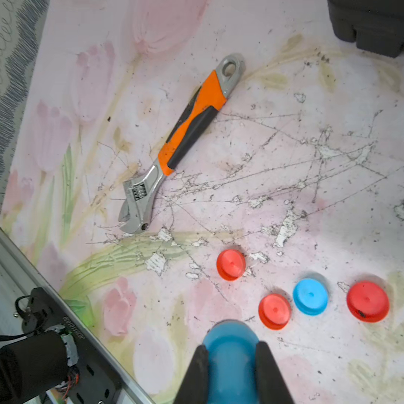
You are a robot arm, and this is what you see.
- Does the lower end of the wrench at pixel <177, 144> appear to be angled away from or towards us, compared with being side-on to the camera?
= Away
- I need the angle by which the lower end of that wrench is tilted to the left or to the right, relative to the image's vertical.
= Left by 35°
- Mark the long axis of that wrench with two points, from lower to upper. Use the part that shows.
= <118, 228> and <239, 55>
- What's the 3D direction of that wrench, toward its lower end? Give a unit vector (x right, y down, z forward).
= (-0.61, 0.70, 0.36)
